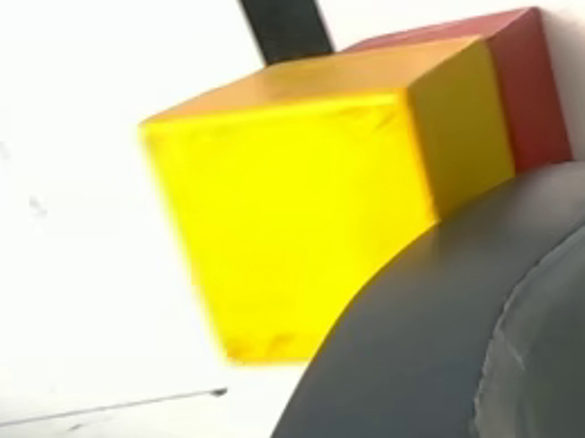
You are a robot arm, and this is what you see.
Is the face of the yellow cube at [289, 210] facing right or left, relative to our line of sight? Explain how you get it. Normal (right, down, forward): (-0.44, 0.37, -0.82)
Result: Left.
